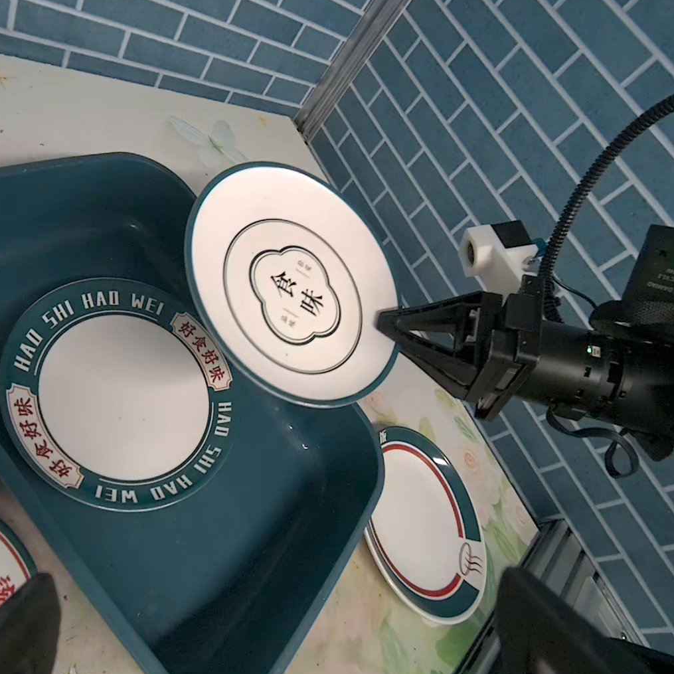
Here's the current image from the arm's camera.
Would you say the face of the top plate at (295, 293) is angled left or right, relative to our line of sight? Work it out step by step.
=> Normal (right, down, forward): (0.64, -0.30, -0.70)
Result: Right.
